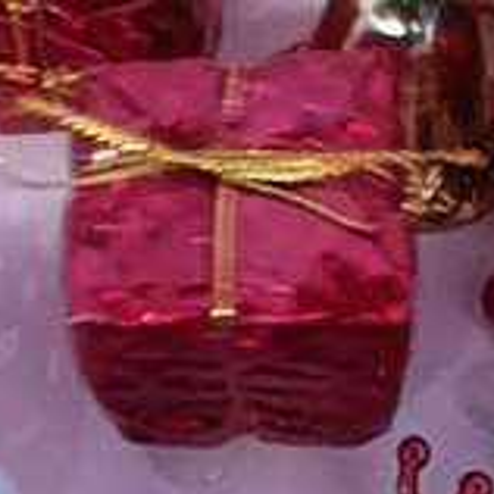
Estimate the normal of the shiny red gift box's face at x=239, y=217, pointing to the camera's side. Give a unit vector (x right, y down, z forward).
[-0.02, -0.49, -0.87]
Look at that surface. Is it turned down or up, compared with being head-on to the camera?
Up.
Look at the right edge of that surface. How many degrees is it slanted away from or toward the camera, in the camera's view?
Toward the camera by 2 degrees.
